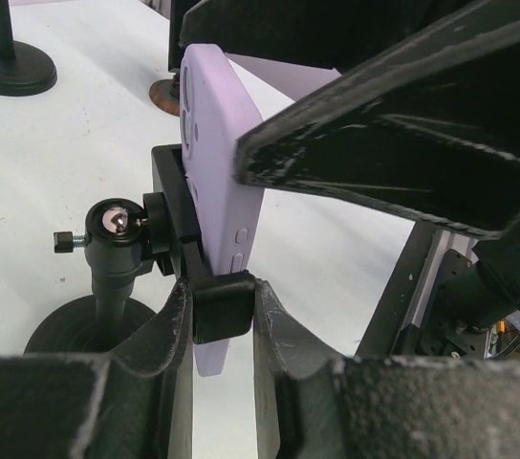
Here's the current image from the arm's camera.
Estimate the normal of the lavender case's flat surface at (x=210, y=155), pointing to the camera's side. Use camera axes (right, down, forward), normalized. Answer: x=-0.92, y=0.10, z=-0.37
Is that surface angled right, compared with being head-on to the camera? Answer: no
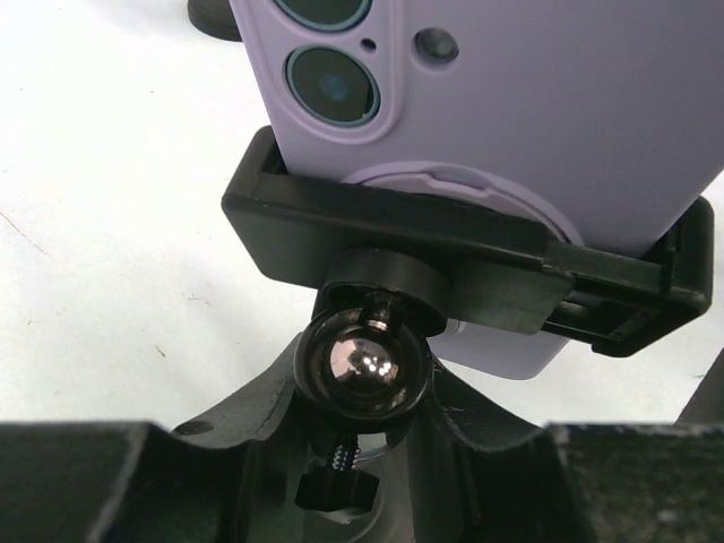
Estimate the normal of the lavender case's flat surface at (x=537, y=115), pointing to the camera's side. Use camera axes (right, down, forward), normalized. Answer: x=-0.31, y=0.79, z=-0.53
